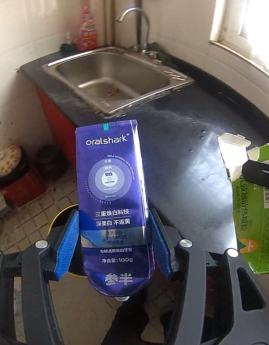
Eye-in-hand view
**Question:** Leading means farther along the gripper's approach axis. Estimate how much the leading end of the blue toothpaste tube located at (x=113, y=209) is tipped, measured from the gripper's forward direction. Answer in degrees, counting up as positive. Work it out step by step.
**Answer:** Ends: upper (x=107, y=121); lower (x=120, y=296)
Axis, lower to upper (right, down, forward): [-0.11, -0.95, 0.28]
Fingers: [-0.14, -0.27, 0.95]
Result: 58

